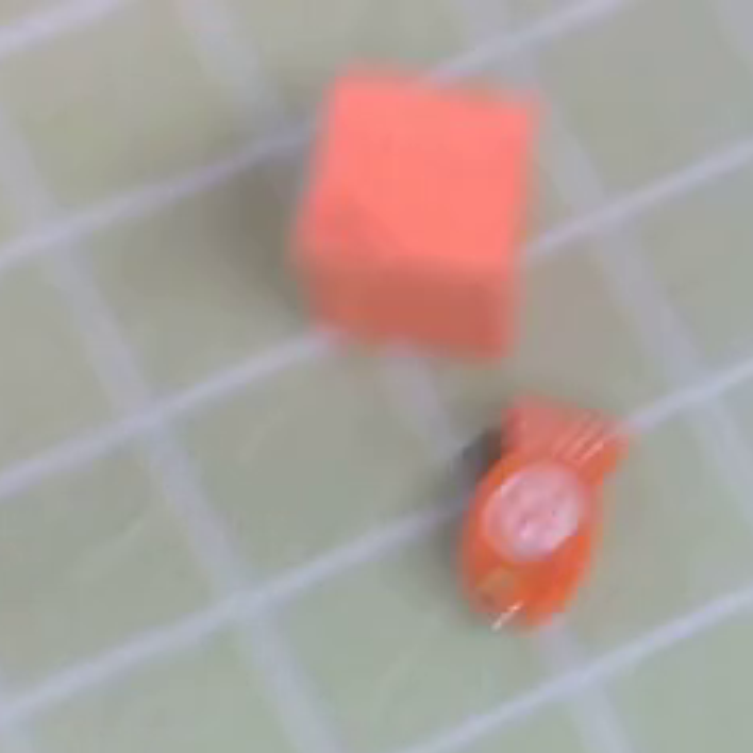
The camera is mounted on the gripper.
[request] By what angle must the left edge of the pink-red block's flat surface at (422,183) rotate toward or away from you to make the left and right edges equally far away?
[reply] turn it toward me by 2°
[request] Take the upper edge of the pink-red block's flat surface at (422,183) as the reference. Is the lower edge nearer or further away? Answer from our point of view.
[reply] nearer
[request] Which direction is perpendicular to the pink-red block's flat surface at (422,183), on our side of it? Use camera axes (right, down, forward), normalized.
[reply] [-0.05, -0.38, -0.92]
